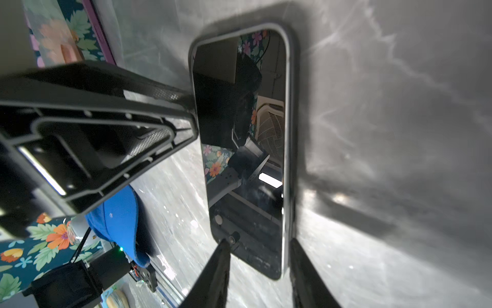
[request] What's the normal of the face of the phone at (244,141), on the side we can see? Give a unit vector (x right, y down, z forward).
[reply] (-0.61, 0.26, -0.75)
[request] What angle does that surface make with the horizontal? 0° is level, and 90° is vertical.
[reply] 4 degrees
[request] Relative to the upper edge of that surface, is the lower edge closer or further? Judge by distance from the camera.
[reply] further
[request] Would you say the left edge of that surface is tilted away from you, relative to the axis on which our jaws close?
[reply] yes
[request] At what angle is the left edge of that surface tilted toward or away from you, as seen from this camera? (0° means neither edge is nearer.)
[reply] away by 39 degrees
